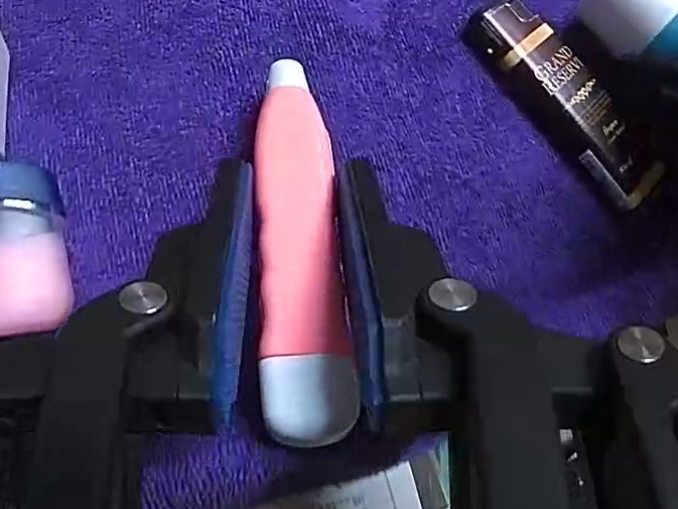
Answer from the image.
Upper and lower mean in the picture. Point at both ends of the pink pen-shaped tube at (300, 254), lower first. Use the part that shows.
(316, 447) and (285, 59)
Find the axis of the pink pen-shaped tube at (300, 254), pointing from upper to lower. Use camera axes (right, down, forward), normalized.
x=0.10, y=0.95, z=-0.28
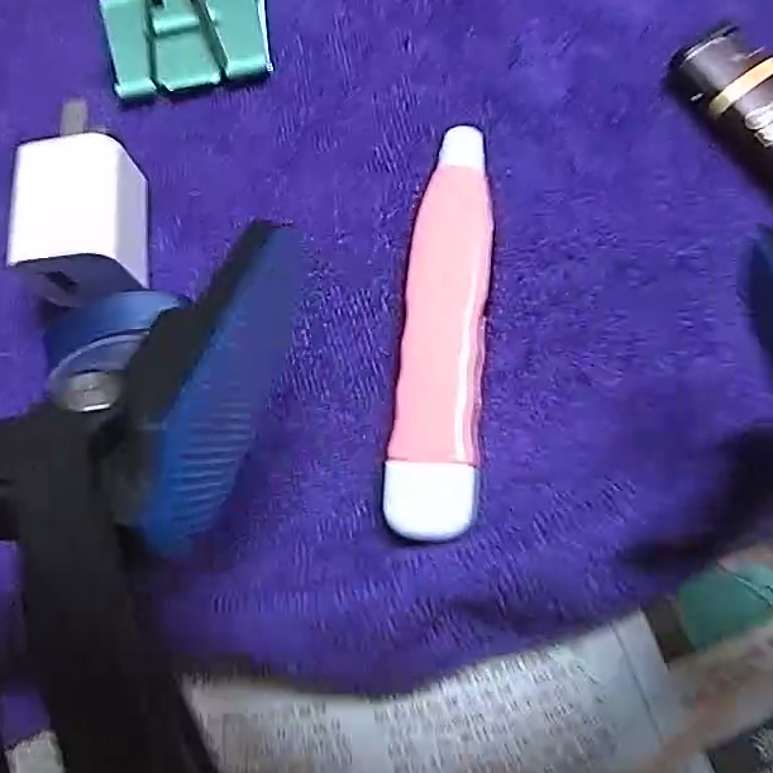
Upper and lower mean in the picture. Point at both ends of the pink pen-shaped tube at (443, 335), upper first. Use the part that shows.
(464, 126) and (426, 541)
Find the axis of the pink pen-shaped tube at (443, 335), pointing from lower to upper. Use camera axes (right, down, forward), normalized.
x=0.12, y=-0.96, z=0.26
